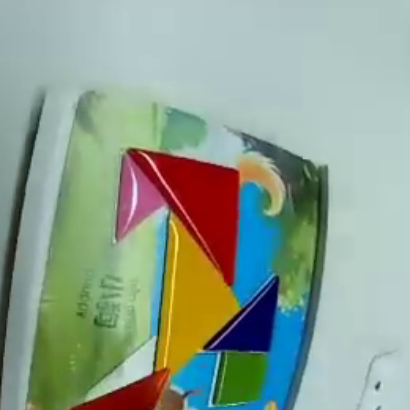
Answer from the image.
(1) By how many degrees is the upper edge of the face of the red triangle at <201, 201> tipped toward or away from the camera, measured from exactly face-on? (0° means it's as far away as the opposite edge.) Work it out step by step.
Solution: Normal (right, down, forward): x=0.46, y=-0.14, z=-0.87
Result: 10° away
